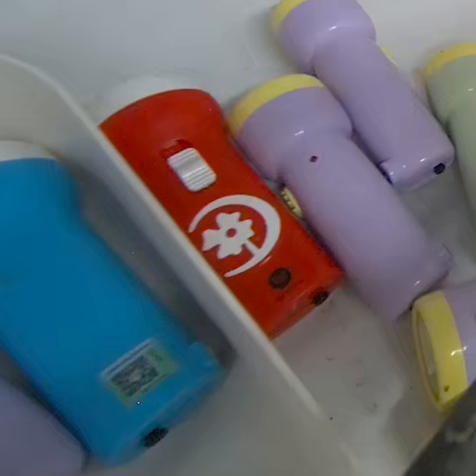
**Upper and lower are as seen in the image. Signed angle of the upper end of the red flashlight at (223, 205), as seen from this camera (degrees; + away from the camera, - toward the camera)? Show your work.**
Ends: upper (136, 80); lower (302, 317)
Axis, lower to upper (right, down, forward): (-0.50, -0.79, 0.35)
Result: 24

